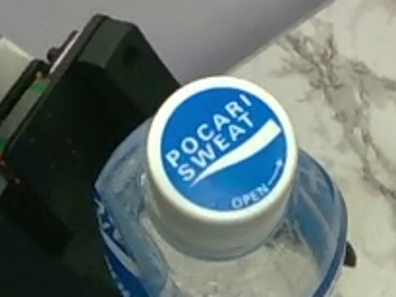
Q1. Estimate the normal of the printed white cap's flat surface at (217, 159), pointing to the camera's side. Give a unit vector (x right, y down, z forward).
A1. x=0.04, y=-0.29, z=-0.96

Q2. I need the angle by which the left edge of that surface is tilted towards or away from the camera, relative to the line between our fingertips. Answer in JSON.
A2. {"direction": "towards", "degrees": 6}

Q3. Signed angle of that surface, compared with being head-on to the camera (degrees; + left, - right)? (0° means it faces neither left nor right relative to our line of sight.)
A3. -4

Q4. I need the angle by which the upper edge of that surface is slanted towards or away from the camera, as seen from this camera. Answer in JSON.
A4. {"direction": "away", "degrees": 16}

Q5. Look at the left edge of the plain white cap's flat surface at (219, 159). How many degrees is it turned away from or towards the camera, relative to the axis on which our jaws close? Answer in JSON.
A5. {"direction": "towards", "degrees": 6}

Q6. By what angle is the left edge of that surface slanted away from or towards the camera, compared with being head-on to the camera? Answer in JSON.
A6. {"direction": "towards", "degrees": 4}

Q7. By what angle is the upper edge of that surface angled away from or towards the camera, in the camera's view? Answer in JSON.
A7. {"direction": "away", "degrees": 16}

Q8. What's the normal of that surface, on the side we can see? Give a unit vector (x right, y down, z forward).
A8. x=0.04, y=-0.29, z=-0.96

